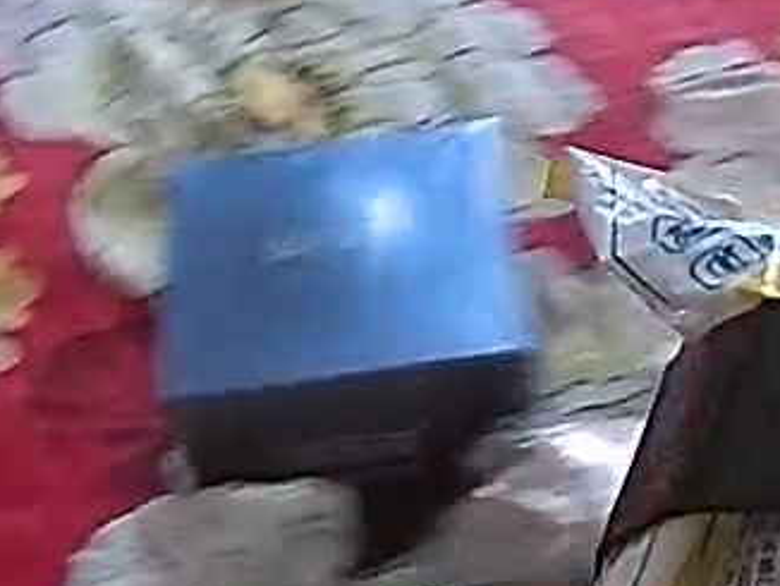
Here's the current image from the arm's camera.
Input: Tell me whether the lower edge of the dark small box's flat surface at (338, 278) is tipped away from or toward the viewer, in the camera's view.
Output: Toward.
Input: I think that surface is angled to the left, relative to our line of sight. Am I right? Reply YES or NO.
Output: YES
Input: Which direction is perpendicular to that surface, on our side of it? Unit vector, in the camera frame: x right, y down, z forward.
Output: x=-0.12, y=-0.70, z=-0.71
